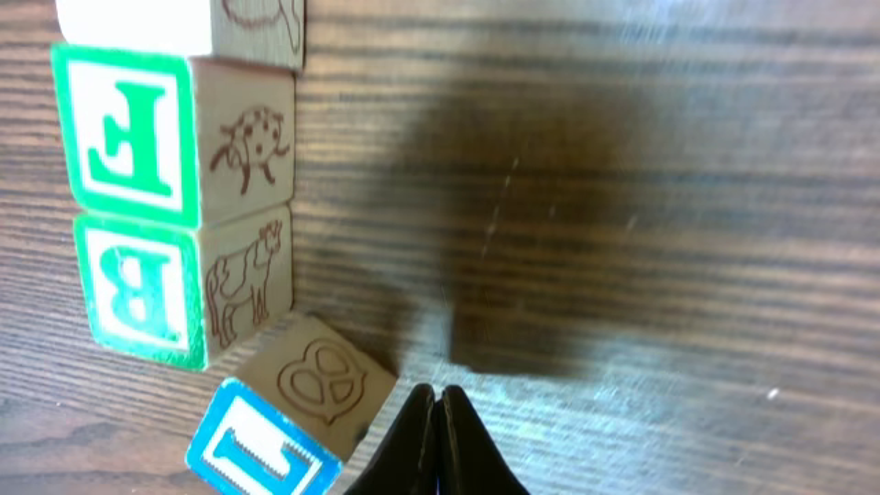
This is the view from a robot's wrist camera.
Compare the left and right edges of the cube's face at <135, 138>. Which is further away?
Left
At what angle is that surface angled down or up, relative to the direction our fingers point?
Up by 8°
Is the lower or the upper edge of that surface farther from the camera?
Lower
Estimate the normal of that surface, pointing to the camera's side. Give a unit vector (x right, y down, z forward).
[-0.24, 0.28, -0.93]
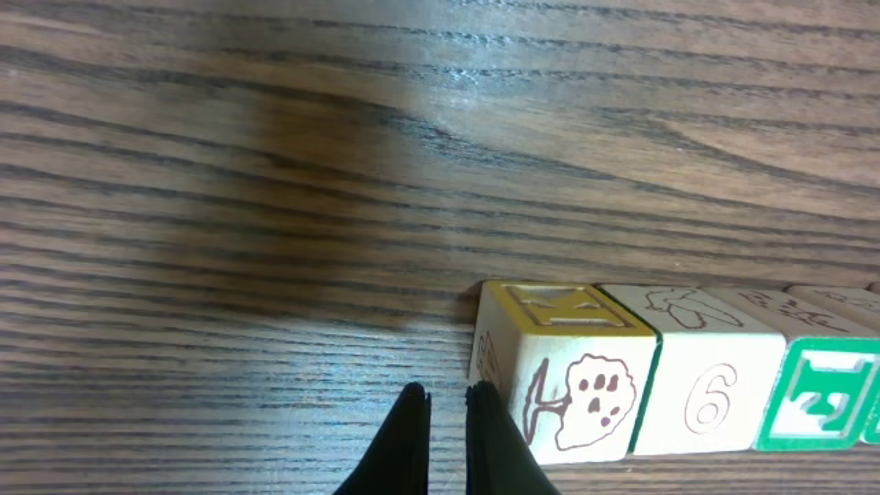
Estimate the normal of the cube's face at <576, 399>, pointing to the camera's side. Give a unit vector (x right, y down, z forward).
[0.14, 0.24, -0.96]
